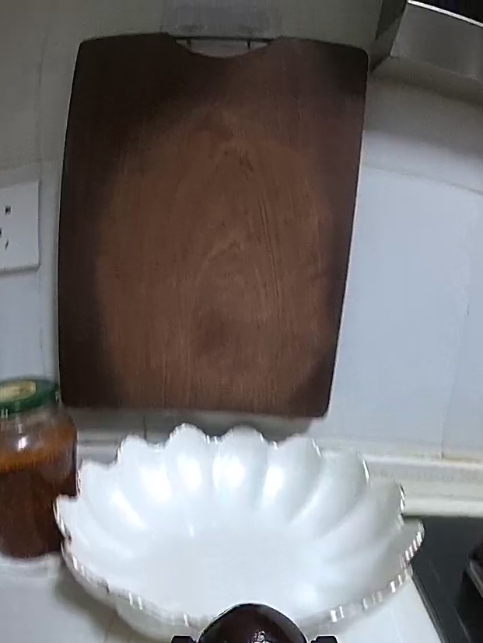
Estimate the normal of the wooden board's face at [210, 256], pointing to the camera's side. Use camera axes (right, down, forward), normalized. (0.02, 0.14, -0.99)
